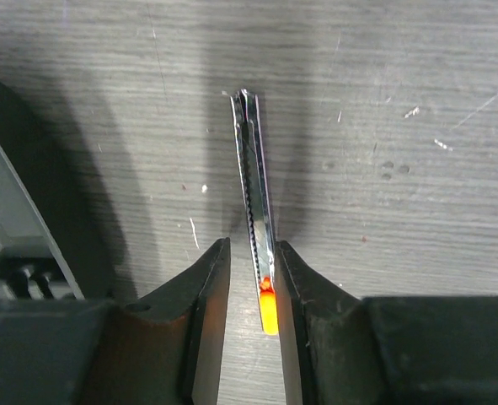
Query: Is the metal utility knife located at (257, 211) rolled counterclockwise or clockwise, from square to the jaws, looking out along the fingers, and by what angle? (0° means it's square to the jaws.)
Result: 6 degrees counterclockwise
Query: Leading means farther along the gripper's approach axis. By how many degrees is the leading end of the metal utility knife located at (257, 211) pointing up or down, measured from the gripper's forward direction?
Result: 68 degrees up
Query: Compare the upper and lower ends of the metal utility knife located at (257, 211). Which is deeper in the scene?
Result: lower
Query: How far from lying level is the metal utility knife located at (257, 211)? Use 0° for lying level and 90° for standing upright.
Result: 2 degrees
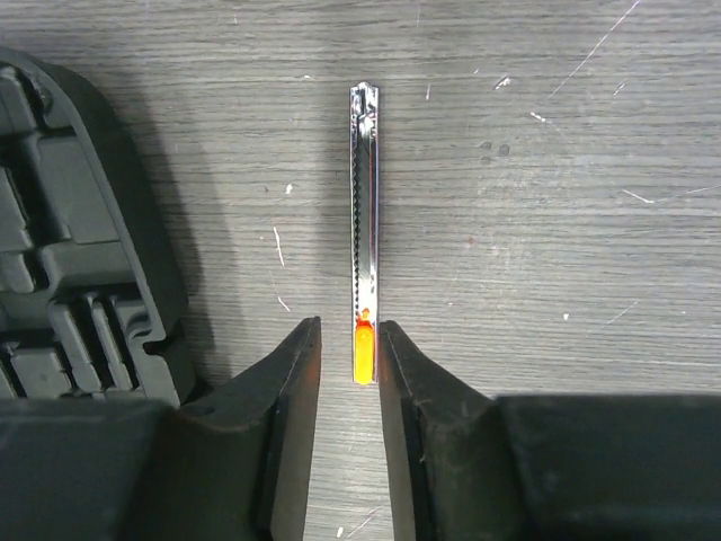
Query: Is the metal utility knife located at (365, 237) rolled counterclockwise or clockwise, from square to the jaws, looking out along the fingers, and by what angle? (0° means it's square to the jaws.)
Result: 1 degree counterclockwise
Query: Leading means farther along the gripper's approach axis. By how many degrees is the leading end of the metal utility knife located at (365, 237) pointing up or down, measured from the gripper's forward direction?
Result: 59 degrees up
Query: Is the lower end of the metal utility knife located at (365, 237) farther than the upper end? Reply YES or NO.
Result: YES
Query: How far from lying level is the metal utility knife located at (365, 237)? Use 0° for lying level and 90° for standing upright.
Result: 3 degrees
